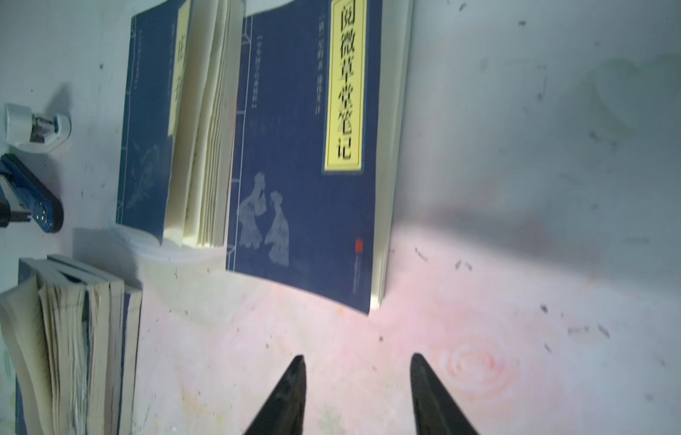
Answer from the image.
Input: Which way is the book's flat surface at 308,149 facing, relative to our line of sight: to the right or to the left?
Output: to the left
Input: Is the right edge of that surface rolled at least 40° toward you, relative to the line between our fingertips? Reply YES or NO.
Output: NO
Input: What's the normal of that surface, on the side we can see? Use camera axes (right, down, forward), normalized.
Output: [-0.42, 0.02, -0.91]
